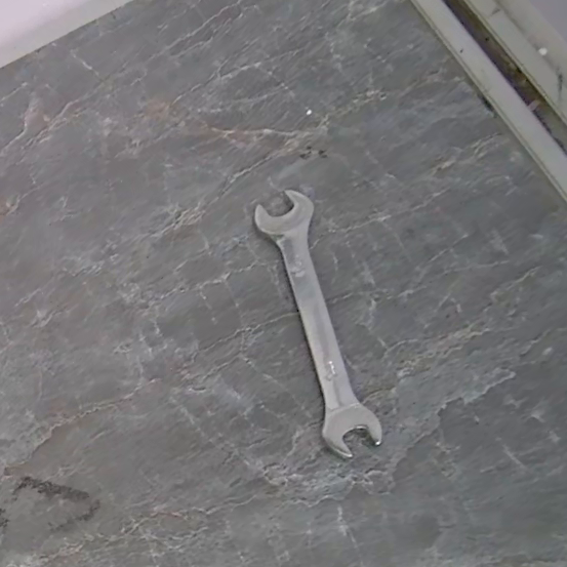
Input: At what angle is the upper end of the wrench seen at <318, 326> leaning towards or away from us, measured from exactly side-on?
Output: away from us by 33 degrees
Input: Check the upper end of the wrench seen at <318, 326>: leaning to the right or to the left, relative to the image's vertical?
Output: to the left
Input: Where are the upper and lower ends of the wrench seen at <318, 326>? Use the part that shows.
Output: <278, 194> and <356, 456>
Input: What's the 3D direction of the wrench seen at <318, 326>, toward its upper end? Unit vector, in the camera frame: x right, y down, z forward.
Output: (-0.26, -0.77, 0.58)
